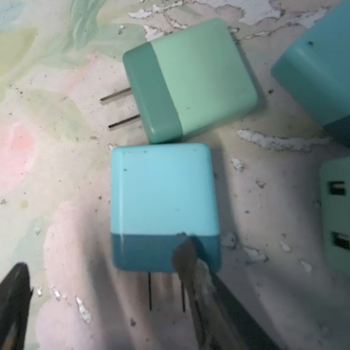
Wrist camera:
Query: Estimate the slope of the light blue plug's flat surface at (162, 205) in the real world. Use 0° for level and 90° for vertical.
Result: 2°
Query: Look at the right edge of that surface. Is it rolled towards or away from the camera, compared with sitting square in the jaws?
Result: Towards the camera
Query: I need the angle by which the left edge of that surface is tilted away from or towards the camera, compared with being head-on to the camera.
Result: 1° towards the camera
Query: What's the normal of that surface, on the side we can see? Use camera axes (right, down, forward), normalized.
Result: [0.06, -0.06, -1.00]
